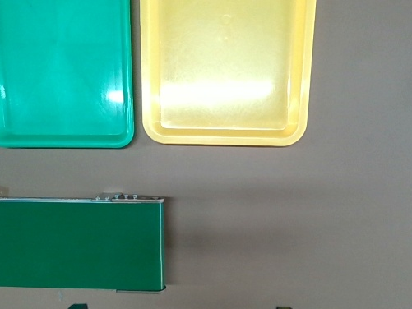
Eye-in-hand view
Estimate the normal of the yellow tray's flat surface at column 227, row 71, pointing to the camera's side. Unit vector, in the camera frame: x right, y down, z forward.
[-0.03, 0.07, -1.00]
